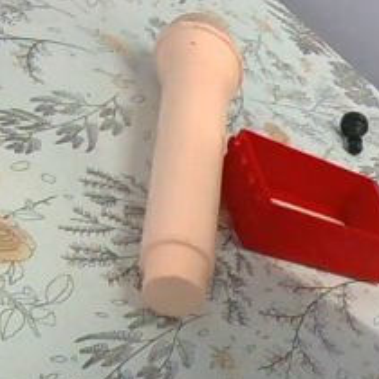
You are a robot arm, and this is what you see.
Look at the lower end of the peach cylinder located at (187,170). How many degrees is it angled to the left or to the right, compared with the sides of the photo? Left by 5 degrees
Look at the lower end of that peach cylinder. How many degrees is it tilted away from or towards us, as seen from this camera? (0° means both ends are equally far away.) Towards by 57 degrees
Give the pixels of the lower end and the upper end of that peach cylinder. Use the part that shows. (175,316) and (202,12)
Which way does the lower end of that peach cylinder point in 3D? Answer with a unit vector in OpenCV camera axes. (-0.08, 0.59, -0.80)
